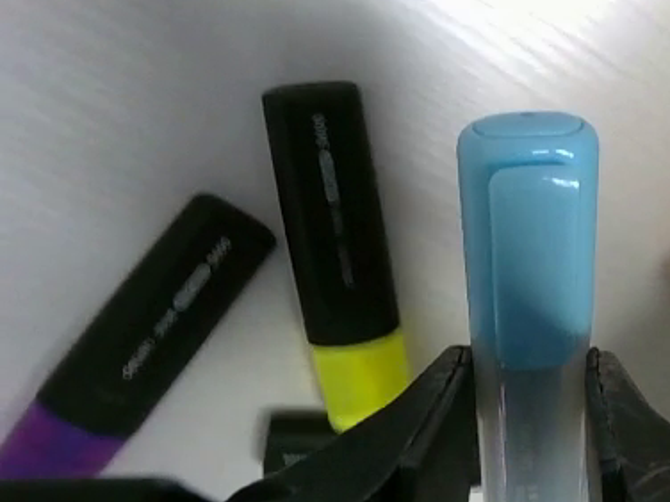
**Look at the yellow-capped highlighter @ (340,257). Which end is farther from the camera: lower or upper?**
lower

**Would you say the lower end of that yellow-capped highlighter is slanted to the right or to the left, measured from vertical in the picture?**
right

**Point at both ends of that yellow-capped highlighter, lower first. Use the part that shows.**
(369,424) and (310,83)

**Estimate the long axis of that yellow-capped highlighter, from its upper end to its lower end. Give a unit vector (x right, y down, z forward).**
(0.15, 0.90, 0.40)

